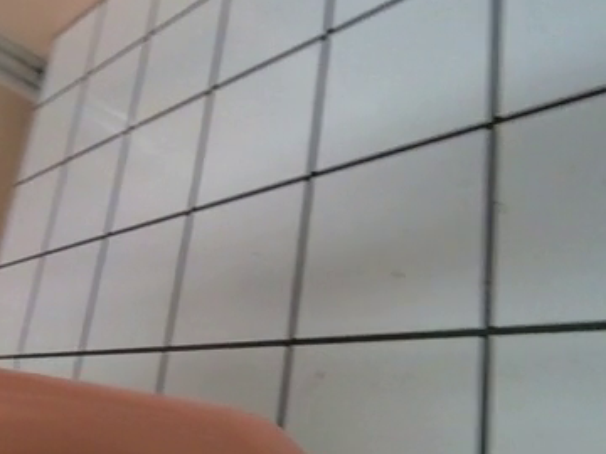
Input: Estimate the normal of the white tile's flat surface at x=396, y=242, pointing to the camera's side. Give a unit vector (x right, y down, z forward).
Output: (-0.61, -0.37, -0.70)
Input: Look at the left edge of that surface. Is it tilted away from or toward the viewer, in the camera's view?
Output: Away from the viewer
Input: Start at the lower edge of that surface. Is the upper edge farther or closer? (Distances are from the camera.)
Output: Farther
